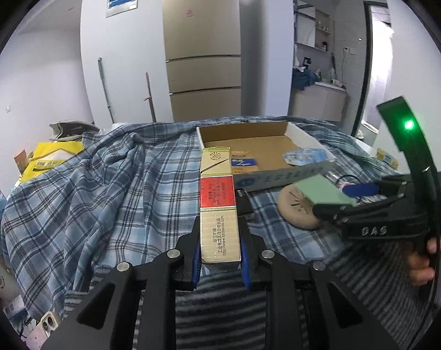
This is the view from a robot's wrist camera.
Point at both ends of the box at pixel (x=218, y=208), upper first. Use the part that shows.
(x=217, y=147) and (x=220, y=269)

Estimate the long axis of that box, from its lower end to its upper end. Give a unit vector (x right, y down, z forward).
[-0.03, -0.79, 0.62]

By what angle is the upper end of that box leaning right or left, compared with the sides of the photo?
left by 1°

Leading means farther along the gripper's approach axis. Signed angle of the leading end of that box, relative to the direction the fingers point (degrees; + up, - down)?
38

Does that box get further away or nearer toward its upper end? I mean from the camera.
further away

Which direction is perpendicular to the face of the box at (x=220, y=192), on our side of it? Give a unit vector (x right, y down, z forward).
[-0.01, -0.60, -0.80]

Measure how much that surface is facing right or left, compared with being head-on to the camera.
left by 1°

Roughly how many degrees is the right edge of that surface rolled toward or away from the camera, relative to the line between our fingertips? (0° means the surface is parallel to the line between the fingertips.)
toward the camera by 1°

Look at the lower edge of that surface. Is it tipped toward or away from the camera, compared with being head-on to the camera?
toward the camera

